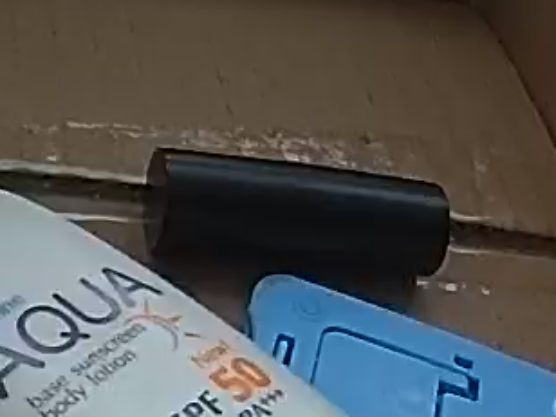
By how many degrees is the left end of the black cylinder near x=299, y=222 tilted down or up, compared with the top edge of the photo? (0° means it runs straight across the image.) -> up by 9 degrees
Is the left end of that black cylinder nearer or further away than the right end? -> nearer
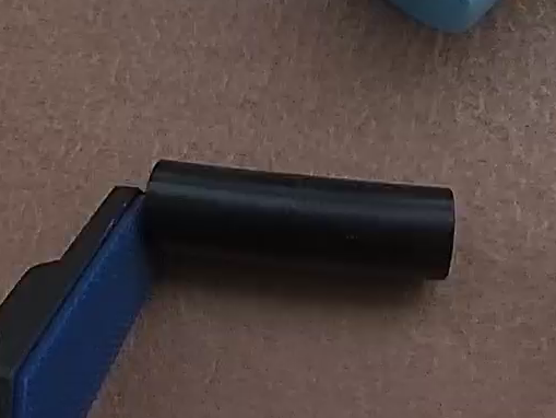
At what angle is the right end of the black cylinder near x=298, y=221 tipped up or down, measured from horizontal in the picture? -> down by 8 degrees
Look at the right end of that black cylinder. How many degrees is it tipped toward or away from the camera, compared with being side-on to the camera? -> toward the camera by 6 degrees
